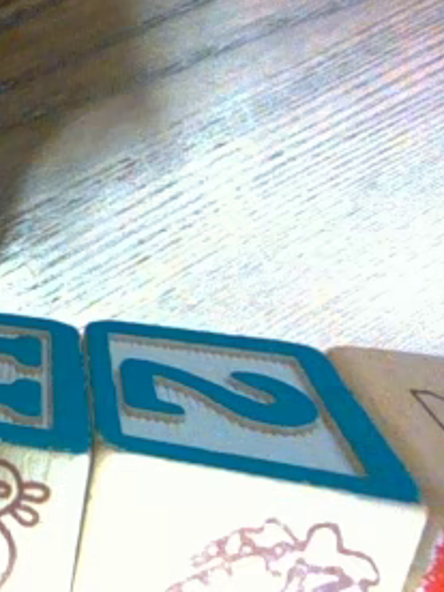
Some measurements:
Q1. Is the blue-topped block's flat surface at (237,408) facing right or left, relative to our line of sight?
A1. Right

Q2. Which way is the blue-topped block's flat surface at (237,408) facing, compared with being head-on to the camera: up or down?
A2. Up

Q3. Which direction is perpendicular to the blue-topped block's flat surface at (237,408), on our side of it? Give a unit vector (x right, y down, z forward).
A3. x=0.22, y=-0.87, z=-0.45

